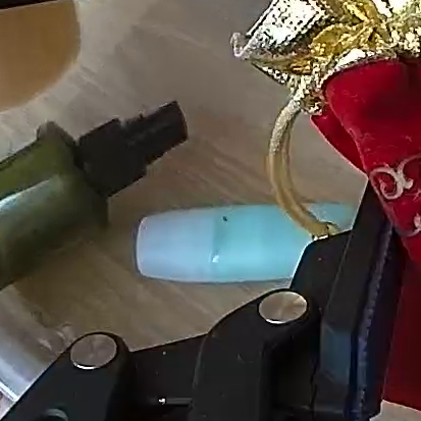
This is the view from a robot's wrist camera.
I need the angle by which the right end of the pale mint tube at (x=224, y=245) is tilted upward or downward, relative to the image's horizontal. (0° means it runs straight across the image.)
up by 2°

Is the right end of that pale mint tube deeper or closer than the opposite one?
closer

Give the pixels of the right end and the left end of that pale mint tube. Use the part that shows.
(x=312, y=240) and (x=135, y=248)

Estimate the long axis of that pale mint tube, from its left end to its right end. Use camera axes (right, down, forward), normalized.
[0.92, -0.07, -0.39]

